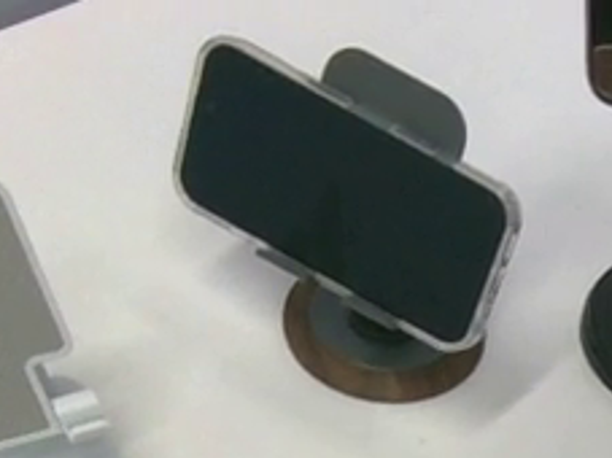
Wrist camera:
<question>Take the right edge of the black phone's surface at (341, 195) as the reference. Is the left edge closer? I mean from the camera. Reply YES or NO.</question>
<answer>NO</answer>
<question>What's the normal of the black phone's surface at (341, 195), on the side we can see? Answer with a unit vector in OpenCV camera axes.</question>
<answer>(-0.54, 0.10, -0.84)</answer>
